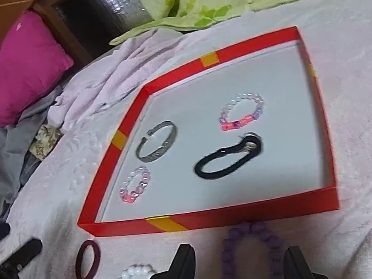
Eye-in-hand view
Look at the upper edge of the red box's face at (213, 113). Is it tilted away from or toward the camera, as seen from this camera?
away from the camera
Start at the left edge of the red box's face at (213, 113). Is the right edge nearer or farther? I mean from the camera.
nearer
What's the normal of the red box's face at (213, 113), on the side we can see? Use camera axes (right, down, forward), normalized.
[-0.52, -0.65, -0.55]
